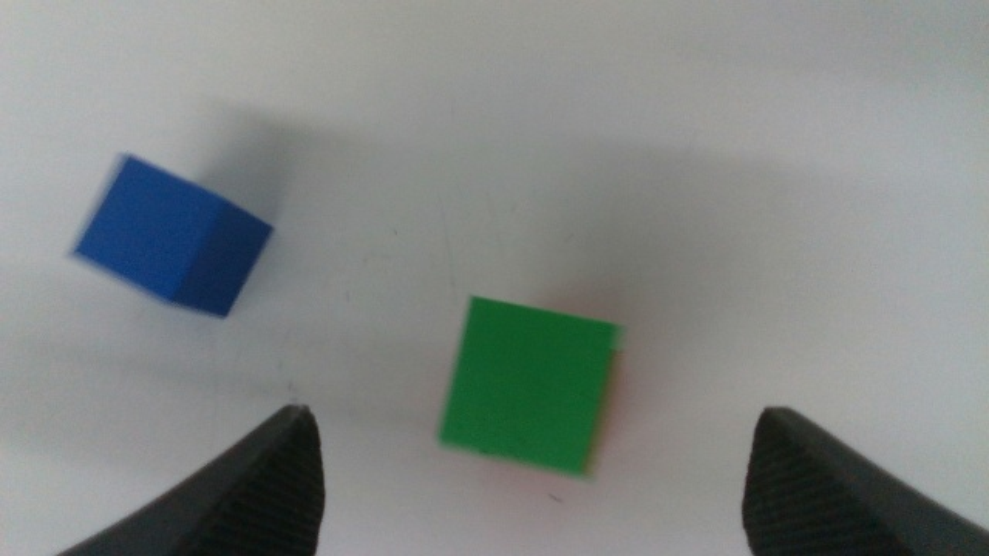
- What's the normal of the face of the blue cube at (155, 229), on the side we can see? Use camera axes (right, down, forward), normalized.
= x=0.00, y=-0.13, z=-0.99
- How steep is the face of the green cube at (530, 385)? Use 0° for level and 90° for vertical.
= 4 degrees.
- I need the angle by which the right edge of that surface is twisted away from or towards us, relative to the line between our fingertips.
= Towards by 4 degrees.
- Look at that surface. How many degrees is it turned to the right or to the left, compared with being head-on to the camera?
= Left by 1 degree.
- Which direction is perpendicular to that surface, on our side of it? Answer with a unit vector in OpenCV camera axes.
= x=-0.07, y=-0.22, z=-0.97
